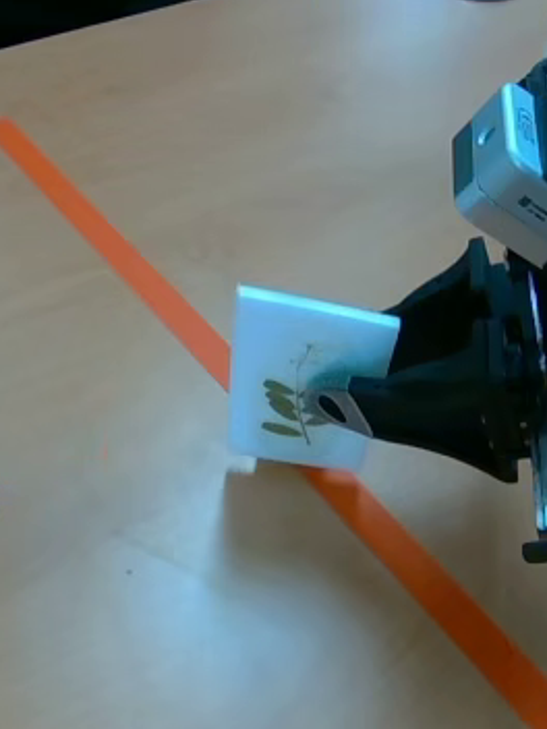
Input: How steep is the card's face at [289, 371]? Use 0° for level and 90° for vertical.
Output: 88 deg
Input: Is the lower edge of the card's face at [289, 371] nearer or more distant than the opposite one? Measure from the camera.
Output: More distant
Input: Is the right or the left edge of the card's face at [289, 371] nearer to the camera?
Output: Right
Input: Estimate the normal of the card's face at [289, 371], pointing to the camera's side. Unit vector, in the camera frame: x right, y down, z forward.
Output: (-0.14, 0.68, -0.72)
